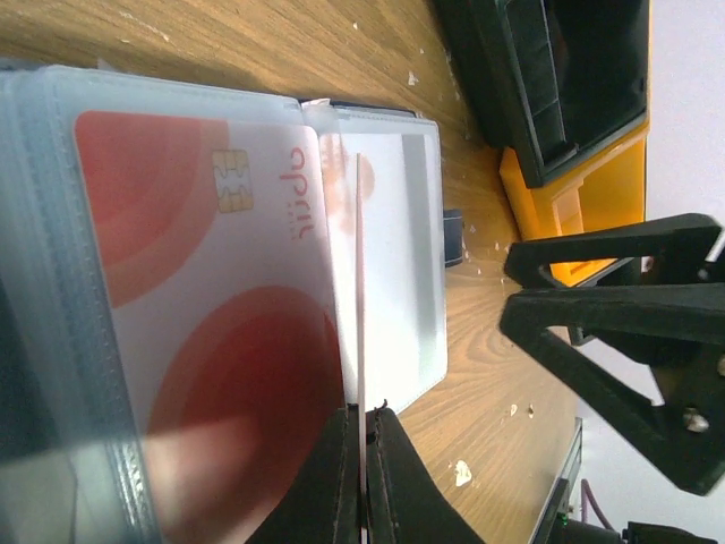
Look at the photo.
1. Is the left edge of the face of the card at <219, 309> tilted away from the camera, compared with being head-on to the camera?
no
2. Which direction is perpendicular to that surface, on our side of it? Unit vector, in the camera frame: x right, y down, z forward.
x=0.83, y=0.04, z=-0.56
